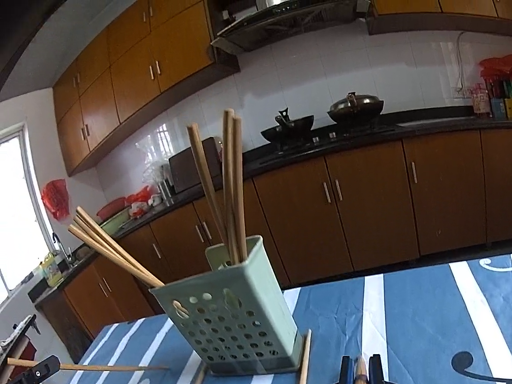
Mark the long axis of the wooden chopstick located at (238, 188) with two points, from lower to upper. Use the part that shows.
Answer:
(243, 261) and (238, 115)
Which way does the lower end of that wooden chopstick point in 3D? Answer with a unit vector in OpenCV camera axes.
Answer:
x=0.03, y=0.90, z=0.43
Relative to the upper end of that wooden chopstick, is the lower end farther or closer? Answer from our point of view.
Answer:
farther
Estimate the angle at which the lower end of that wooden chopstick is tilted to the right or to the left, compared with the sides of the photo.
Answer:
to the right by 2°
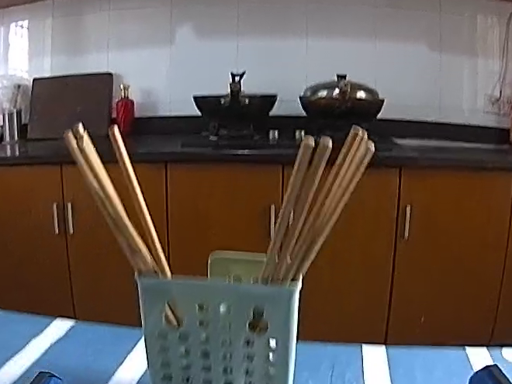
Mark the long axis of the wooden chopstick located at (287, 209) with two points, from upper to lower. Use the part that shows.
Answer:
(310, 136) and (264, 282)
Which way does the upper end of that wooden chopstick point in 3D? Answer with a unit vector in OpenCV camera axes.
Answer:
x=0.22, y=-0.83, z=-0.52
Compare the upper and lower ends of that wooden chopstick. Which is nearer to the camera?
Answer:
the upper end
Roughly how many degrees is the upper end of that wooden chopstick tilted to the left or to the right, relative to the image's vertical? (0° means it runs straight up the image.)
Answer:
to the right by 17°
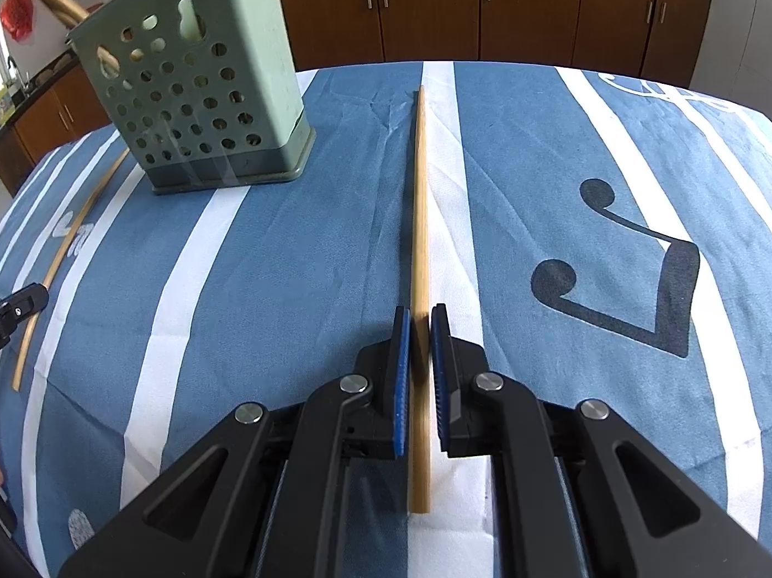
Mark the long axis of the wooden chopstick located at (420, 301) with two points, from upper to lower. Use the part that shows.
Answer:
(421, 85) and (419, 513)
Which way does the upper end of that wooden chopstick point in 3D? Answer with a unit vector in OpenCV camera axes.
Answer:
x=0.06, y=-0.86, z=0.50
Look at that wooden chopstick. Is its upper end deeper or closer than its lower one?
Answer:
deeper
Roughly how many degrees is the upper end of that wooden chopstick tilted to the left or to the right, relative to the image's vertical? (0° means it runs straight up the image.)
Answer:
0°
